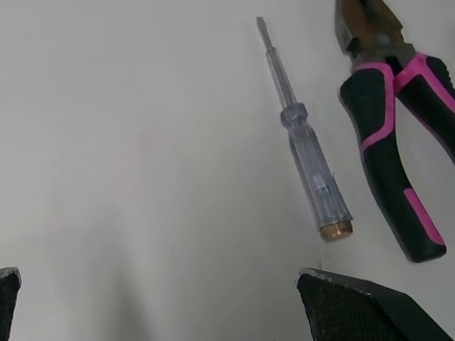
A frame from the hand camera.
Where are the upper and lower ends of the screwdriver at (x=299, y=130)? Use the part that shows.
(x=257, y=17) and (x=339, y=238)
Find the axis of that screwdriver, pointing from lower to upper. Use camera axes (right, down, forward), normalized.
[-0.24, -0.83, 0.50]
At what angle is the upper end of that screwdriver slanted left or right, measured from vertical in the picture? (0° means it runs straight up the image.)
20° left
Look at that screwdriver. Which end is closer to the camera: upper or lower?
The lower end
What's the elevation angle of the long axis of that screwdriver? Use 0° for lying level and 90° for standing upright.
2°
